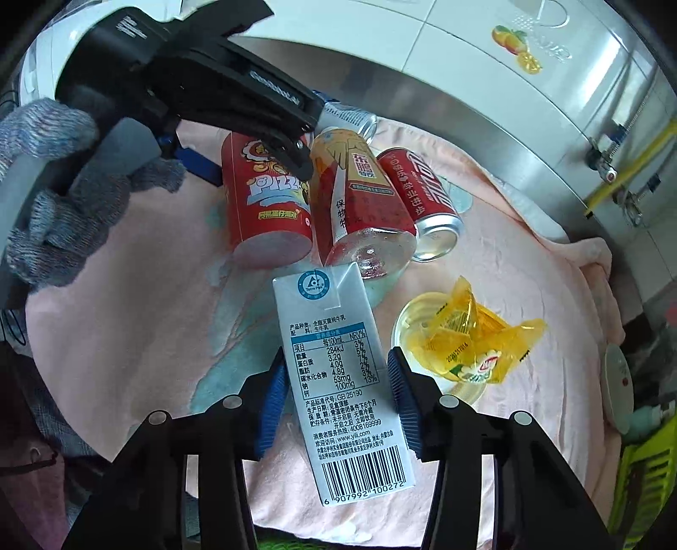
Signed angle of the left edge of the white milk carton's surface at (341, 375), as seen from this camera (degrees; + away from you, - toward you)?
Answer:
-4
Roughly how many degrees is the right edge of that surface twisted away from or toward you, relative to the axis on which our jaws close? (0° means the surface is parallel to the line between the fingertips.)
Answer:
Away by 3 degrees.
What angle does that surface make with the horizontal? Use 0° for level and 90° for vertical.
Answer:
15 degrees.
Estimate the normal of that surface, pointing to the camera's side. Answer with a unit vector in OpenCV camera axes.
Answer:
x=0.05, y=-0.43, z=-0.90
